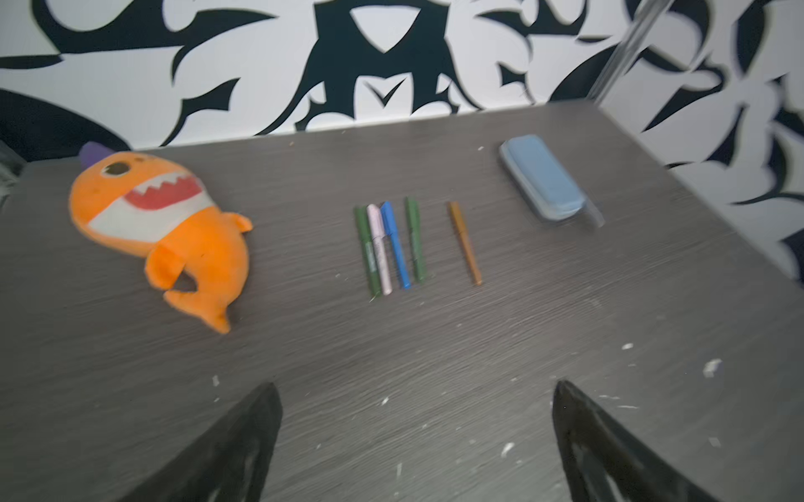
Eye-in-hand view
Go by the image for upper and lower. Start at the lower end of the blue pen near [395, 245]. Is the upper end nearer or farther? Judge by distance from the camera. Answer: farther
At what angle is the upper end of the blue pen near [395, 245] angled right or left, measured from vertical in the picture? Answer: 15 degrees left
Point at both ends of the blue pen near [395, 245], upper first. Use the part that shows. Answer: [384, 202] and [407, 288]
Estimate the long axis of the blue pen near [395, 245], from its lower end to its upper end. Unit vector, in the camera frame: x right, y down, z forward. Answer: [-0.25, -0.84, 0.48]
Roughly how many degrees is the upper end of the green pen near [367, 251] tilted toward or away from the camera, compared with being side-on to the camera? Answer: 34 degrees away from the camera
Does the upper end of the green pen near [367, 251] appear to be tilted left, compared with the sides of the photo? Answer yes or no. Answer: yes
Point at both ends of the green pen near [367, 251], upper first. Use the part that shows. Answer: [358, 205] and [377, 296]
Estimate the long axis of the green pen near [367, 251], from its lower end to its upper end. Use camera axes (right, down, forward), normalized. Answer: [-0.25, -0.82, 0.52]
